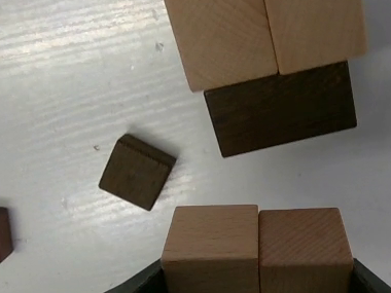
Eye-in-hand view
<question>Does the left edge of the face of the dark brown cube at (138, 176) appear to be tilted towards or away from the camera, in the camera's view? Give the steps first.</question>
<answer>Normal (right, down, forward): x=-0.16, y=0.26, z=-0.95
Result: Away from the camera.</answer>
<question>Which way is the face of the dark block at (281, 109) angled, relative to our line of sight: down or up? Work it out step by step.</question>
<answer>Normal (right, down, forward): x=-0.17, y=0.27, z=-0.95
Result: Down.</answer>
